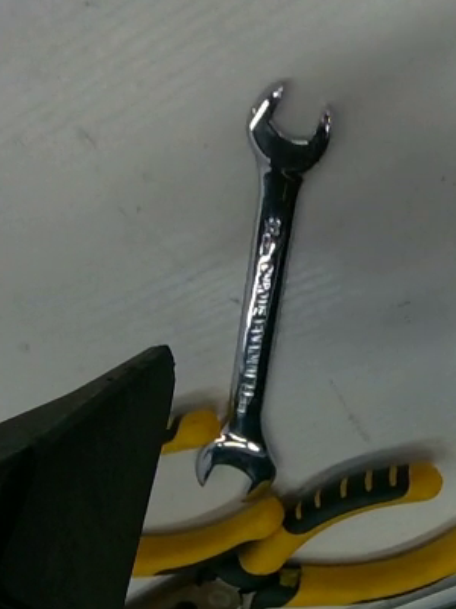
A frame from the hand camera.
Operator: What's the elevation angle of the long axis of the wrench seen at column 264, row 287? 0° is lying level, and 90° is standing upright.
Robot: 1 degree
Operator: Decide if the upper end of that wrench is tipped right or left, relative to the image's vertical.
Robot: right
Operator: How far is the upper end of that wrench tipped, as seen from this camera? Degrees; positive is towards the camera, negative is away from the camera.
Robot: 25
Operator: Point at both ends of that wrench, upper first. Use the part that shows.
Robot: column 296, row 87 and column 231, row 494
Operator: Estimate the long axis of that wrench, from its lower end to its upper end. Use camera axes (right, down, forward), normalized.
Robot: [0.12, -0.90, -0.42]
